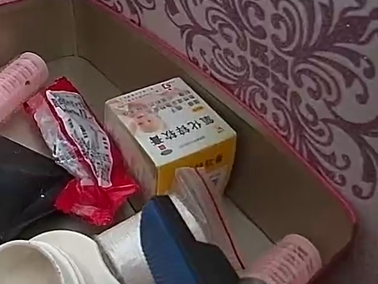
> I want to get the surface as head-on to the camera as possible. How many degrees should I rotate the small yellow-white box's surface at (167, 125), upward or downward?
turn it down by 48 degrees
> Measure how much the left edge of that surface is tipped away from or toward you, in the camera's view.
toward by 7 degrees
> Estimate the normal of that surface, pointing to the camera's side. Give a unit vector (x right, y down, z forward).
x=0.12, y=-0.71, z=-0.69
